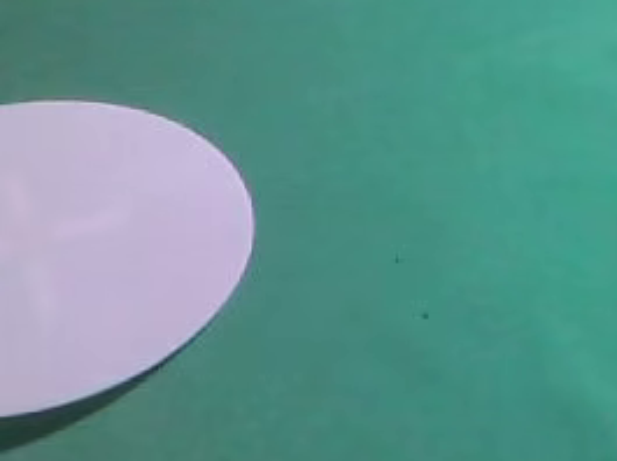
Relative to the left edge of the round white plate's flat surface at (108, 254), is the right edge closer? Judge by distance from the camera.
yes
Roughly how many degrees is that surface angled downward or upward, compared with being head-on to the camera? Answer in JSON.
{"direction": "up", "degrees": 41}
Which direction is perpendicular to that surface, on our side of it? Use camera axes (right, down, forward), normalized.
(-0.11, -0.66, -0.75)
